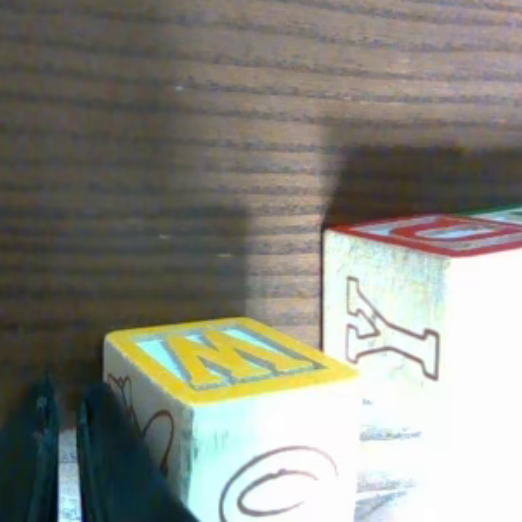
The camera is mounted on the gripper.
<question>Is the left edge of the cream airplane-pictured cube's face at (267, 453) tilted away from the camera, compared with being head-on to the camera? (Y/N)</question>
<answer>N</answer>
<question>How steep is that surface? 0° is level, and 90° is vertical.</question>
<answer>4 deg</answer>
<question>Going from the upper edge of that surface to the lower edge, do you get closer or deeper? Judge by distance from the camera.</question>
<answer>deeper</answer>
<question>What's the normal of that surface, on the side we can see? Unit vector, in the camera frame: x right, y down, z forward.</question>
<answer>(0.53, 0.22, -0.82)</answer>
